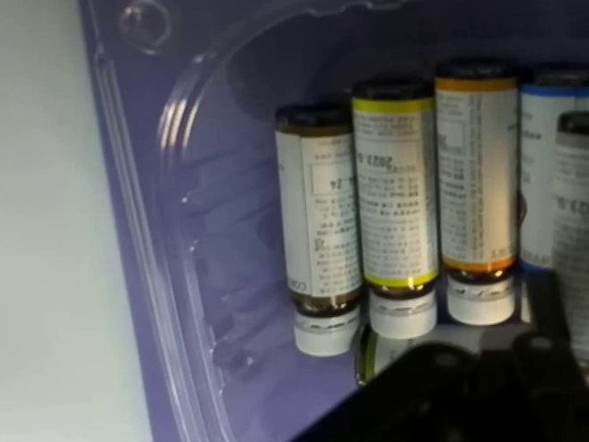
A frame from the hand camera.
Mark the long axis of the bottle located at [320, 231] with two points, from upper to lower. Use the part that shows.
[313, 105] and [326, 355]
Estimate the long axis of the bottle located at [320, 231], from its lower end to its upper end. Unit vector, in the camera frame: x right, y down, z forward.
x=-0.05, y=-0.95, z=-0.32
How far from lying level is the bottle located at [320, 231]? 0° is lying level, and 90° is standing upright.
0°.
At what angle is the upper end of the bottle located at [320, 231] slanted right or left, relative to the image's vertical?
3° left.
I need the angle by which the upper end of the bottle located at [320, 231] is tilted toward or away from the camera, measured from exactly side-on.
20° toward.
